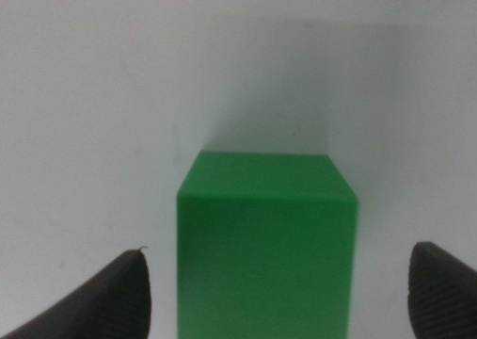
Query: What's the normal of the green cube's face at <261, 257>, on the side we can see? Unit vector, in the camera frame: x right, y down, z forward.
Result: [0.03, 0.23, -0.97]
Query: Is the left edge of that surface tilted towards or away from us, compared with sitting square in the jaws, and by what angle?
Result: Towards us by 5 deg
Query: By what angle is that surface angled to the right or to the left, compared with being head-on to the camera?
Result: To the right by 5 deg
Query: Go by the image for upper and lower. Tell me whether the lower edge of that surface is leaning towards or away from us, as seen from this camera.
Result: Away from us
